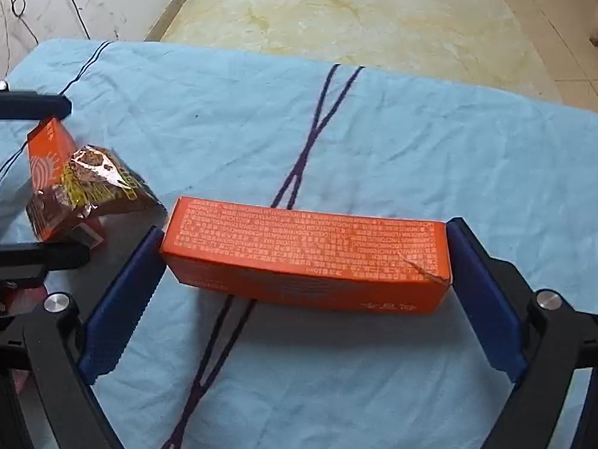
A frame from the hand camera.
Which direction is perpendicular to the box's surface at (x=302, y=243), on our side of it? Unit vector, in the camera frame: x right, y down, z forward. (-0.04, -0.52, -0.86)
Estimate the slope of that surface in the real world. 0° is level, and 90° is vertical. 9 degrees
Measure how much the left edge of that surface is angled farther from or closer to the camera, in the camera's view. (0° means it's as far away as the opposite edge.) Farther by 2 degrees
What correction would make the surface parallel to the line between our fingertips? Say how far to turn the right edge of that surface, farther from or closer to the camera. Turn it farther from the camera by 3 degrees
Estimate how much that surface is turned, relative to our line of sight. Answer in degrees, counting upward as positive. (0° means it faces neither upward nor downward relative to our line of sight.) 28
